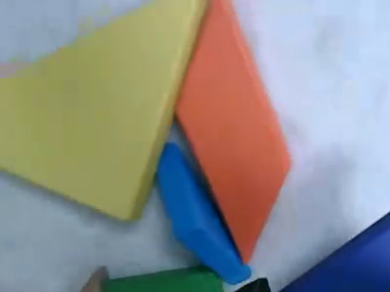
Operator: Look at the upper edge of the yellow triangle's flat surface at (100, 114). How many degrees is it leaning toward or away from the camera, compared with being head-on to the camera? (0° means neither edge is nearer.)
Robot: 0 degrees
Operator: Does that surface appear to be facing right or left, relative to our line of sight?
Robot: left
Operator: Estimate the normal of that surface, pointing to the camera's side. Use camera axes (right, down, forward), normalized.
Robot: (-0.26, 0.04, -0.96)
